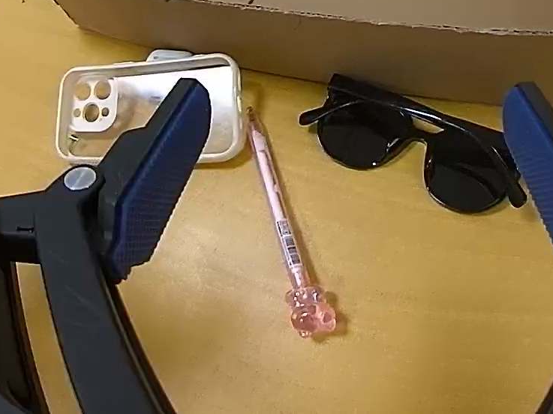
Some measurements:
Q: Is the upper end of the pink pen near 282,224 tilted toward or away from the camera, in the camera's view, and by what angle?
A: Away by 28 degrees.
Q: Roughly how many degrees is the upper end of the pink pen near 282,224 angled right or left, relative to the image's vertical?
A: Left by 17 degrees.
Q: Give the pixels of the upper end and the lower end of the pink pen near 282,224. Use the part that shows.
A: 251,108 and 320,336
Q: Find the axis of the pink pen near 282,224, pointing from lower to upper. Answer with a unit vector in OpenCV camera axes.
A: (-0.22, -0.85, 0.48)
